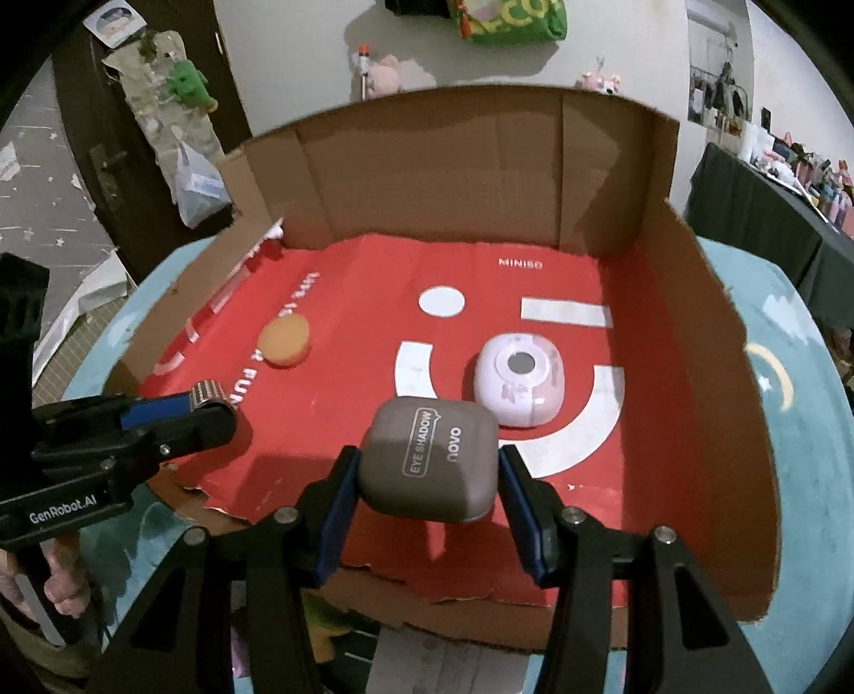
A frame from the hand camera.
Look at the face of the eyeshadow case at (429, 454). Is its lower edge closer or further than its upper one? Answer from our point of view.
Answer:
Closer
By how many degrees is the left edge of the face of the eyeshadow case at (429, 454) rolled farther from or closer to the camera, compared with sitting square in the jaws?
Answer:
3 degrees farther
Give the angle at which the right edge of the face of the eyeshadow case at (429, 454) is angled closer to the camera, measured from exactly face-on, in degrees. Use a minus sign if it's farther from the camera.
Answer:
3
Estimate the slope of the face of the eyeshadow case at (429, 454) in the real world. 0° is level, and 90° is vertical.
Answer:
7 degrees
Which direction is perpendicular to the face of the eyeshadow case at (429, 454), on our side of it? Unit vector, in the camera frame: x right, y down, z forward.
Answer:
[-0.05, -0.72, -0.69]
